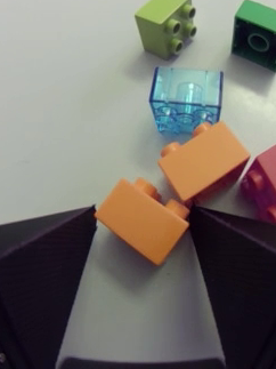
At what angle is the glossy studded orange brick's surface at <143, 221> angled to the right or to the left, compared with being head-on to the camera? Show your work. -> Normal (right, down, forward): [-0.23, -0.19, -0.95]
Result: 12° left
